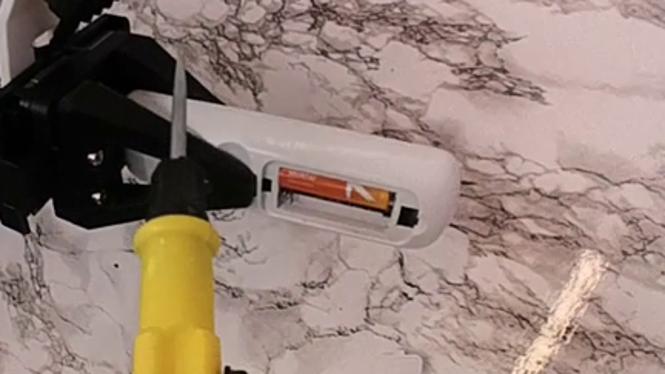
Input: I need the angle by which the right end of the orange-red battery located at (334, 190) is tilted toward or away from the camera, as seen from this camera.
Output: toward the camera by 3 degrees
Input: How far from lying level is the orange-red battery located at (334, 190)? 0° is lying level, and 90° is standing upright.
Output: 17 degrees
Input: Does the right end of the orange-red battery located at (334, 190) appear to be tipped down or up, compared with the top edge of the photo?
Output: down
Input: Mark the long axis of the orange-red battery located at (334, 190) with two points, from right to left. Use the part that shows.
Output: (391, 203) and (277, 177)
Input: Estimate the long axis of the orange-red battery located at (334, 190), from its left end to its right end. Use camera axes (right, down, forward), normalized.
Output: x=0.97, y=0.22, z=-0.06
